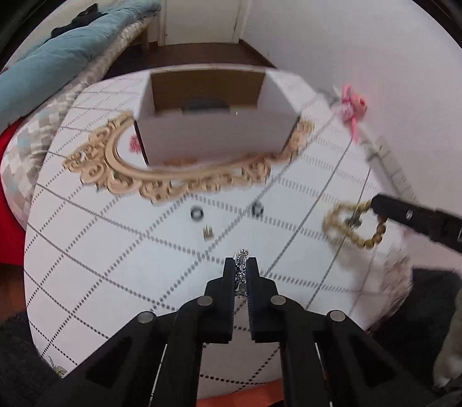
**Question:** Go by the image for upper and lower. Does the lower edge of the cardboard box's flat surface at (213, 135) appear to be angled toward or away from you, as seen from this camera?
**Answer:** away

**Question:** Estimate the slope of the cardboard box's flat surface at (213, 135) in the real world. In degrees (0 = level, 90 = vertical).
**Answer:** 89°

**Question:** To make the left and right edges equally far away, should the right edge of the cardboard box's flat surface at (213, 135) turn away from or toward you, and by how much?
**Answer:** turn it 12° toward me

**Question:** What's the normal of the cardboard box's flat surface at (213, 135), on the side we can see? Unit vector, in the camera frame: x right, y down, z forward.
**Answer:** [0.21, 0.88, -0.42]

